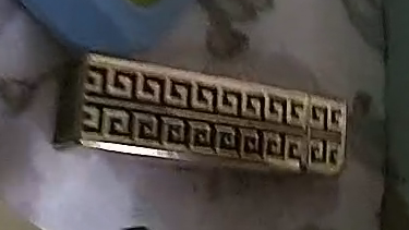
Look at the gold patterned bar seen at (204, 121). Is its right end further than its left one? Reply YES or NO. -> YES
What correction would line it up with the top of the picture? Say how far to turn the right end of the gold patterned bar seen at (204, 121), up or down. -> Turn it 9° up.
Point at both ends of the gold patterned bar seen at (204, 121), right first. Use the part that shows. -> (349, 142) and (58, 98)
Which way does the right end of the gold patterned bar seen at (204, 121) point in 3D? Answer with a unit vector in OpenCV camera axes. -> (0.84, 0.13, 0.52)
